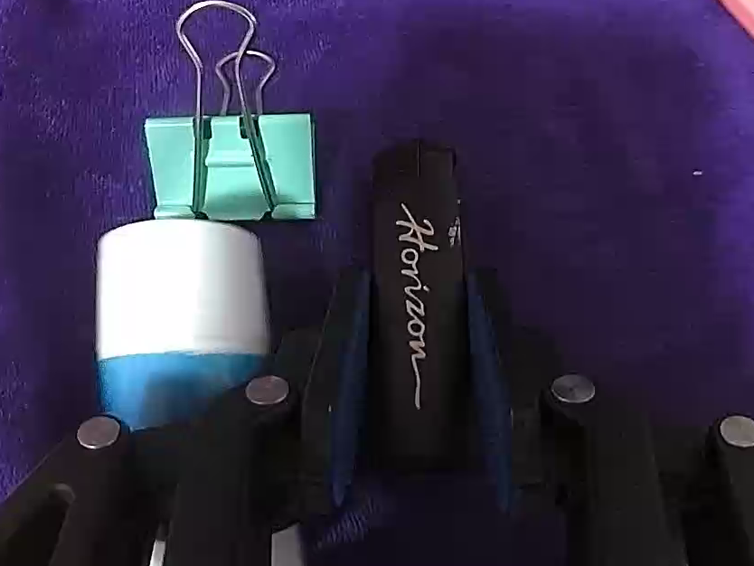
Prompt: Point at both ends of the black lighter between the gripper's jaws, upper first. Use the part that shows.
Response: (407, 141) and (425, 468)

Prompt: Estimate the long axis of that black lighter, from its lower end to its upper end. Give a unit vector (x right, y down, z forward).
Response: (-0.03, -0.97, 0.25)

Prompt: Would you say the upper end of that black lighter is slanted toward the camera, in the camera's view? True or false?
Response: false

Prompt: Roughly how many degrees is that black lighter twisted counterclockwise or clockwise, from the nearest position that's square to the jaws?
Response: 4° counterclockwise

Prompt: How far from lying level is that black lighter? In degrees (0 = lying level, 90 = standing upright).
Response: 0°

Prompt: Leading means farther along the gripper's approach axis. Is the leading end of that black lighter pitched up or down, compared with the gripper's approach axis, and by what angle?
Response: 46° up

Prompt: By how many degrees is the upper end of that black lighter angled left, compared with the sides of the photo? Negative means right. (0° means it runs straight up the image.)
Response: 3

